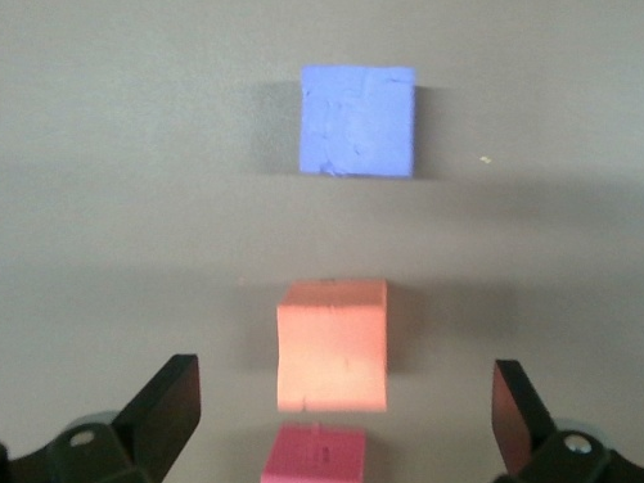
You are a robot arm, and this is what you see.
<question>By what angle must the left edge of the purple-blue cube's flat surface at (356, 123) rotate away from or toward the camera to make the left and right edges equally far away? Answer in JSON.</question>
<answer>{"turn": "toward", "degrees": 5}</answer>
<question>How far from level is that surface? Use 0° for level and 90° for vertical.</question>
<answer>4 degrees</answer>
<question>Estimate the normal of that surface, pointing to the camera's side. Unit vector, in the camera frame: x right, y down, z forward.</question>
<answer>x=-0.15, y=0.12, z=-0.98</answer>
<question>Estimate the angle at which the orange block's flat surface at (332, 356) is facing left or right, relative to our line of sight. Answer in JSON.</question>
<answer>{"direction": "left", "degrees": 7}</answer>
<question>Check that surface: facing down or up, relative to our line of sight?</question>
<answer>down</answer>
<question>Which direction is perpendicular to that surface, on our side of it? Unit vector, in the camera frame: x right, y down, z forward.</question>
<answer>x=-0.13, y=0.13, z=-0.98</answer>
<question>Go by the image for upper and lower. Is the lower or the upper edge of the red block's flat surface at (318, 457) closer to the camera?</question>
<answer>lower</answer>
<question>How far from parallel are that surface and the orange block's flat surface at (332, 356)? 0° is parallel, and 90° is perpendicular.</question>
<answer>85 degrees</answer>
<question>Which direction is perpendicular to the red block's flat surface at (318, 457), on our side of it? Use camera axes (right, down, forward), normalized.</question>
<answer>x=0.06, y=-0.97, z=-0.23</answer>
